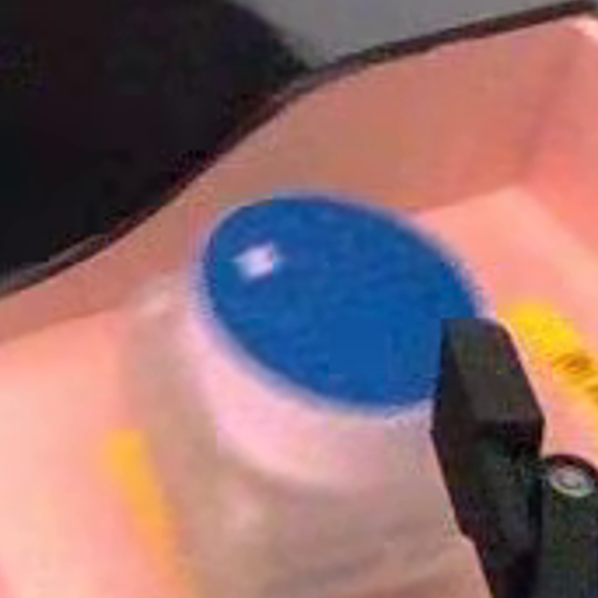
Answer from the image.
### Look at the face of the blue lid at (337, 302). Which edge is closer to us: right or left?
Left.

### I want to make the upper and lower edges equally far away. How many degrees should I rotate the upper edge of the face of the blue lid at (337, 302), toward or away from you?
Turn it 45° toward me.

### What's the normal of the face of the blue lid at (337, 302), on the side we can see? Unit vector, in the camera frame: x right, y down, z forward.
(0.19, -0.69, -0.70)

